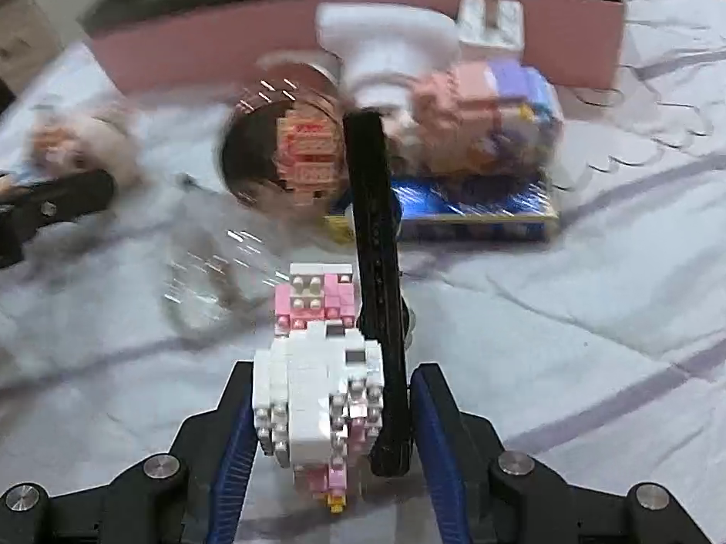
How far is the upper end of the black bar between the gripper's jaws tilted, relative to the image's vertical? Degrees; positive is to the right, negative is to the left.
-7
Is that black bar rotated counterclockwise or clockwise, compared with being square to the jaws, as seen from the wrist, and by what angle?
counterclockwise by 7°
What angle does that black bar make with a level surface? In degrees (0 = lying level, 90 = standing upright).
27°
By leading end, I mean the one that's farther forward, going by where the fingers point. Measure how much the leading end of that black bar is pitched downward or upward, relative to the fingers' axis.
upward by 69°
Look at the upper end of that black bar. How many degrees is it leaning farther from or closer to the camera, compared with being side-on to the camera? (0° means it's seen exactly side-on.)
farther from the camera by 1°
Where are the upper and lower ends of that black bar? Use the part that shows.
(x=359, y=109) and (x=401, y=477)
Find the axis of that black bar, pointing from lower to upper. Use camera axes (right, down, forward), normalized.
(-0.11, -0.99, 0.06)
